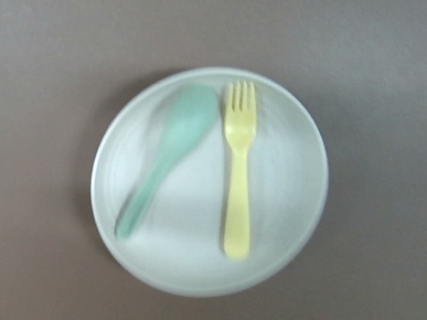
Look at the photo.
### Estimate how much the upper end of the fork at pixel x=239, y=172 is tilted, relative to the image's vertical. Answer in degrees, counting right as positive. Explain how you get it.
Ends: upper x=240, y=82; lower x=237, y=259
Result: 1

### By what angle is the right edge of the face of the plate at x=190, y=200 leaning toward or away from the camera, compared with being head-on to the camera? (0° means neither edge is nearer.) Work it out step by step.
Normal (right, down, forward): (0.24, 0.20, -0.95)
Result: 11° away from the camera.

